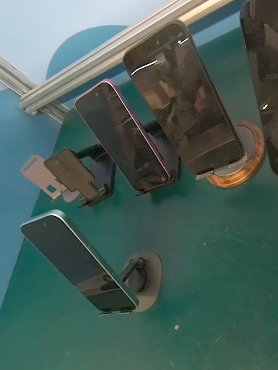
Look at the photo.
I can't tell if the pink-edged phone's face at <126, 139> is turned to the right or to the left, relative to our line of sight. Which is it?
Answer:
to the left
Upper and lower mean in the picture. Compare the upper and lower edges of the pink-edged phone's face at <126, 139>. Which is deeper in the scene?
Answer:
the lower edge
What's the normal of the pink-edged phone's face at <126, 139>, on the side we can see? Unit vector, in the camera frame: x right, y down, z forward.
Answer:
(-0.38, 0.59, -0.71)
